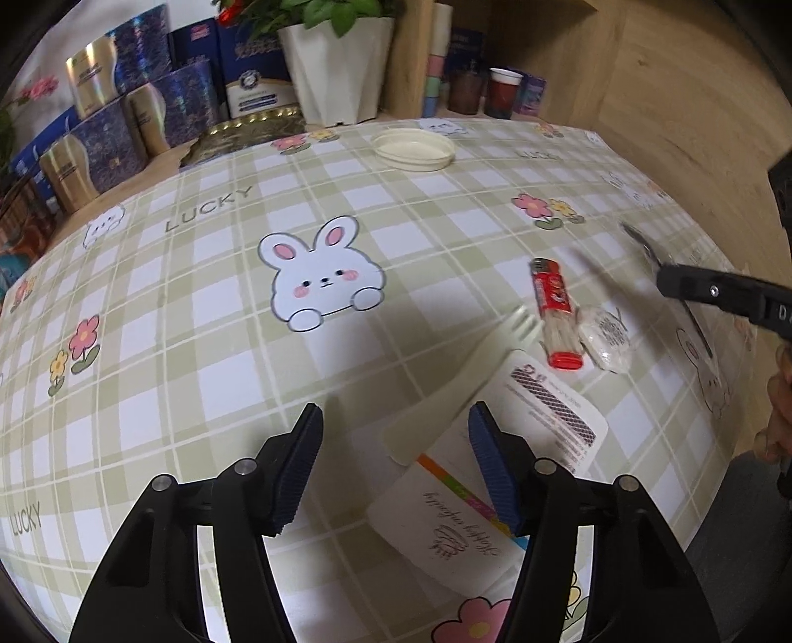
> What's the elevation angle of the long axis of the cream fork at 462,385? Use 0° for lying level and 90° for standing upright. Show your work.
Ends: upper 529,309; lower 390,456
Axis, lower to upper (right, down, forward): (0.71, -0.55, 0.44)
Up: (0.06, -0.57, -0.82)
Result: 1°
